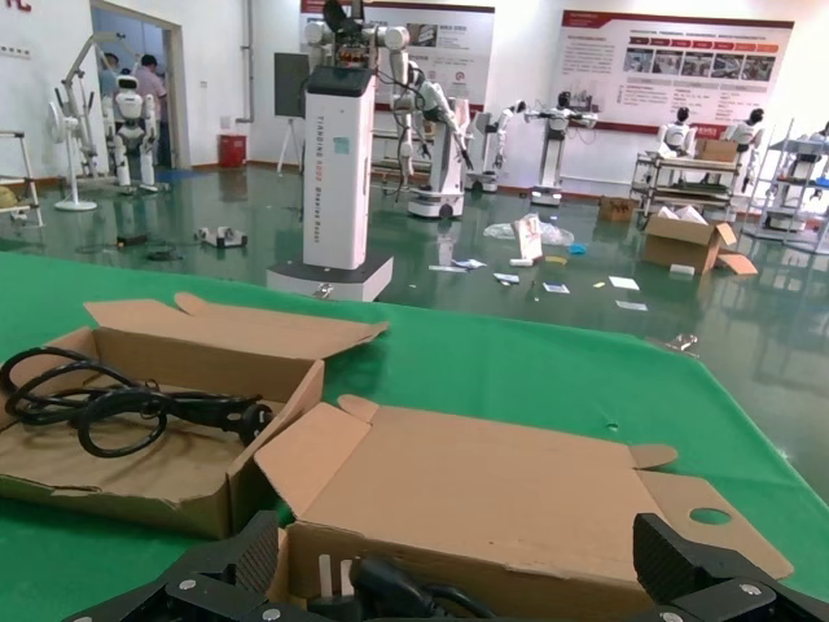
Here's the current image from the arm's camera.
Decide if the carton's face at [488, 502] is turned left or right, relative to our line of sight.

Right

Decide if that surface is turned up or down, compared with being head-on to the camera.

Up

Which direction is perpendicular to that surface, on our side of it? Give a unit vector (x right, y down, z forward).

(0.13, -0.98, -0.15)

